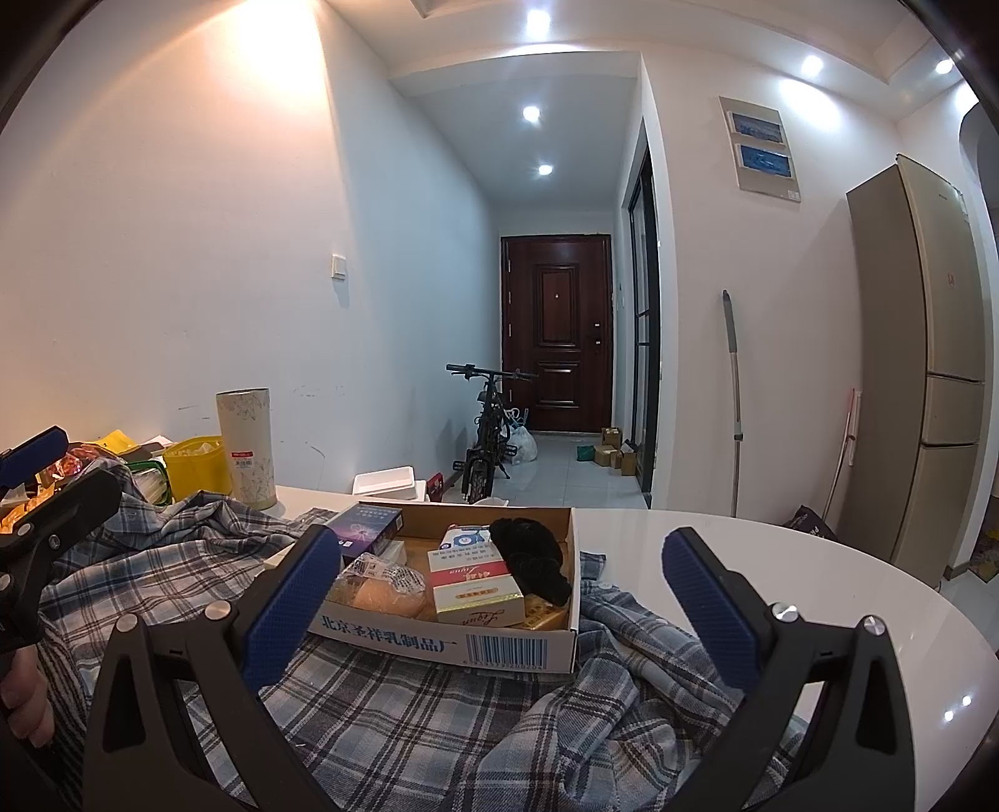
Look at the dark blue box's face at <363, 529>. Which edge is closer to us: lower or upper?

The lower edge.

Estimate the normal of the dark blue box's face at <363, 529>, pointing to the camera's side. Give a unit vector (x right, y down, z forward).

x=0.02, y=-0.98, z=-0.20

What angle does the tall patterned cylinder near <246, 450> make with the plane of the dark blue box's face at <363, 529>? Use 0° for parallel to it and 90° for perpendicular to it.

86°.

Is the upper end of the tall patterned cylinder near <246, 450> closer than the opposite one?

Yes.

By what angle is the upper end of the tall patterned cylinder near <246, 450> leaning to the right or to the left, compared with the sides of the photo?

To the left by 6°.

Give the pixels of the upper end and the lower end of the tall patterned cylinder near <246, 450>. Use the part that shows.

<242, 389> and <255, 511>

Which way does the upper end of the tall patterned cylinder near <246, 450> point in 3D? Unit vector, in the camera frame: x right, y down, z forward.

x=0.02, y=-0.99, z=-0.13

